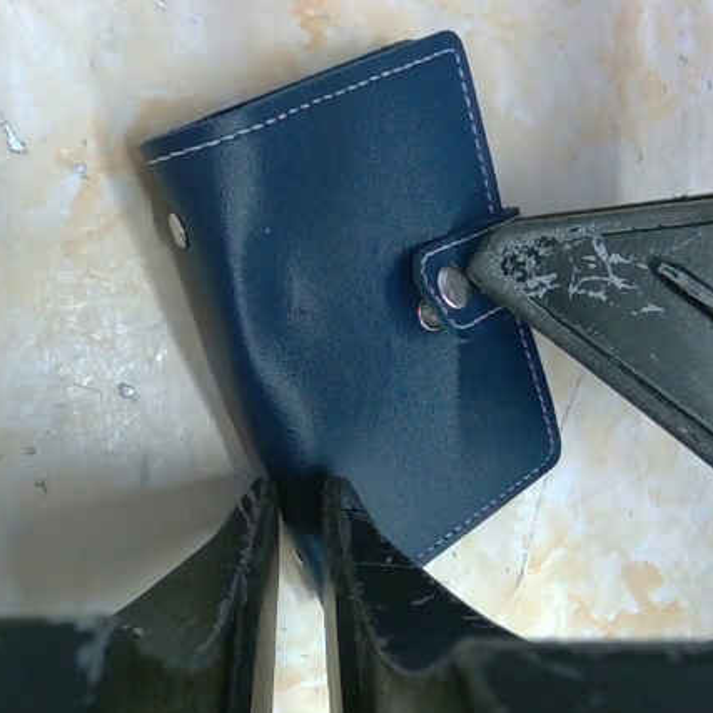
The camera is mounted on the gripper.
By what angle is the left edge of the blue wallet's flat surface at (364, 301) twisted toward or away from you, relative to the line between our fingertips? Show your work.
Normal (right, down, forward): x=0.55, y=0.09, z=-0.83
Line between the fingertips: x=1.00, y=0.01, z=0.08
Result: Toward by 29°.

